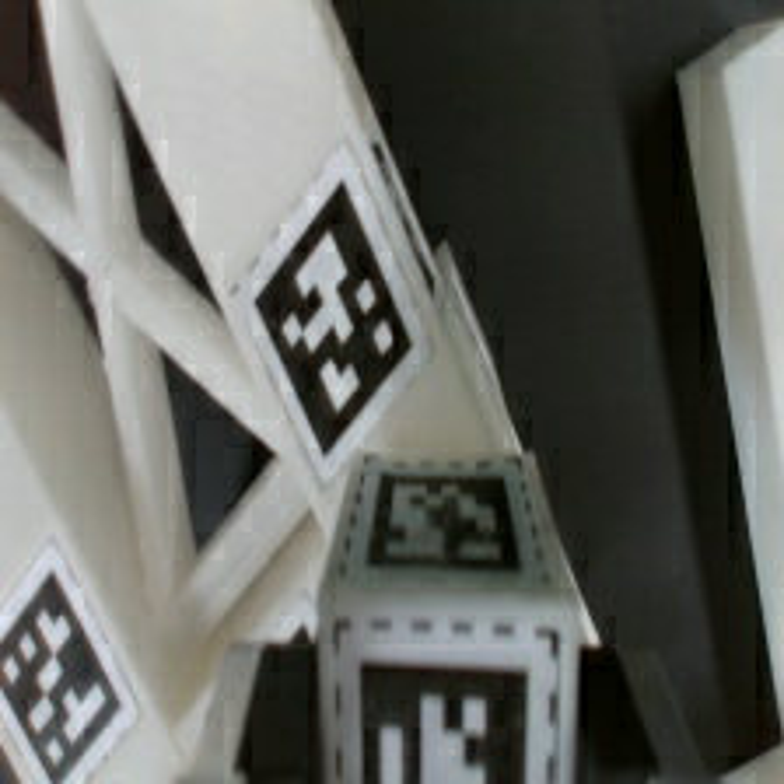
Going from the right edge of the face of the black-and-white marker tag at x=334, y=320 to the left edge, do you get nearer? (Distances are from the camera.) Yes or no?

no

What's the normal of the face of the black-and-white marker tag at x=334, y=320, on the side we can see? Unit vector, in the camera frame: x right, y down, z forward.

[-0.08, 0.23, -0.97]

